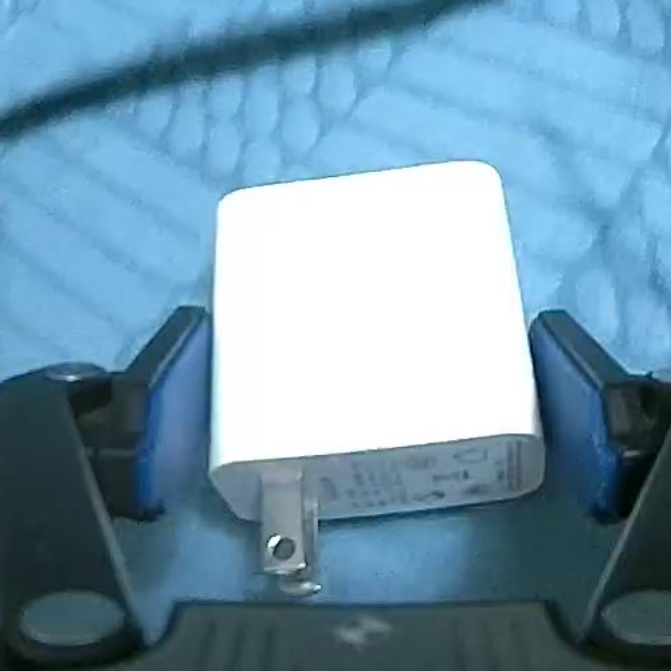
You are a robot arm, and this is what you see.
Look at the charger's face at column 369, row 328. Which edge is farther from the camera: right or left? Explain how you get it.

Normal (right, down, forward): (-0.16, -0.44, -0.88)
Result: Left

